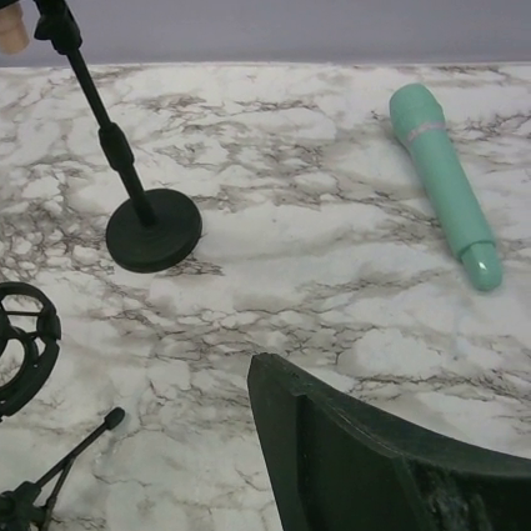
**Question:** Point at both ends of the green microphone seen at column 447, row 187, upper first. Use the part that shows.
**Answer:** column 403, row 87 and column 492, row 289

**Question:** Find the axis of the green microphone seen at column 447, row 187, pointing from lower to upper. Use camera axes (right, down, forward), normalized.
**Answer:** [-0.17, -0.85, 0.51]

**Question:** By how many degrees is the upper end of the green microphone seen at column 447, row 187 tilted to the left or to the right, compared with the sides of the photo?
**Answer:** left by 24°

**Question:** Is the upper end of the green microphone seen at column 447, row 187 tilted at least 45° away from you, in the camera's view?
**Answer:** no

